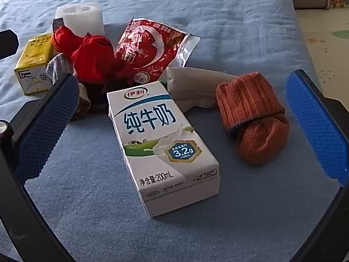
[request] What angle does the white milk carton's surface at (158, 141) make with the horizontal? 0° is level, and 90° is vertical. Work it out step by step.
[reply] Normal (right, down, forward): x=-0.08, y=-0.70, z=-0.71
Up: x=-0.10, y=-0.70, z=-0.70
Result: 1 degree.
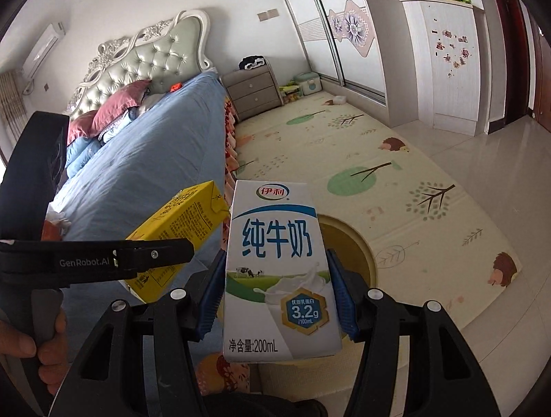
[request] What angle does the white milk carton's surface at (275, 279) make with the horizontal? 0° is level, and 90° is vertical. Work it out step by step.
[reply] Normal (right, down, forward): x=0.07, y=-0.67, z=-0.74
Up: x=-0.31, y=-0.67, z=-0.68
Result: 22 degrees.
